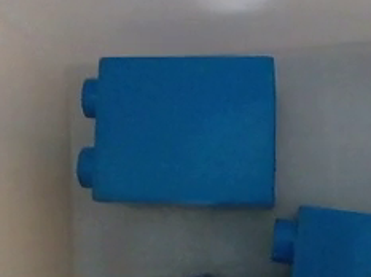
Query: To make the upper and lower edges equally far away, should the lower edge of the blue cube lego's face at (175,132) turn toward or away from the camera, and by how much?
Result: Turn it 8° away from the camera.
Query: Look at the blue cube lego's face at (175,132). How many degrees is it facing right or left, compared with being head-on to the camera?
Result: 10° left.
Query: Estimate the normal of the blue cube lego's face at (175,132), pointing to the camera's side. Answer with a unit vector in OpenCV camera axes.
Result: (-0.16, -0.13, -0.98)
